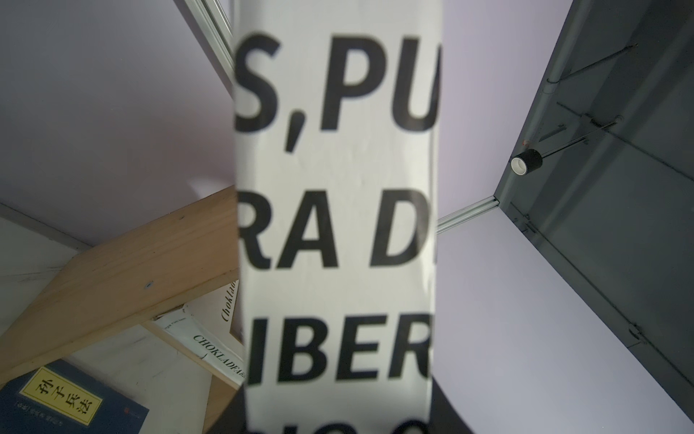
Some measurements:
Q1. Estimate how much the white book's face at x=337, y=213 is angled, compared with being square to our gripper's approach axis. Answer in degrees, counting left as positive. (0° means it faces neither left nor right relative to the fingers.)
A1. -2

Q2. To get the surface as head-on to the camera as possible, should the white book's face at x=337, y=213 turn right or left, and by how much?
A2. turn it 2 degrees left

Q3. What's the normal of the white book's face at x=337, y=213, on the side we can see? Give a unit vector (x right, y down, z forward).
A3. (0.08, 0.12, -0.99)

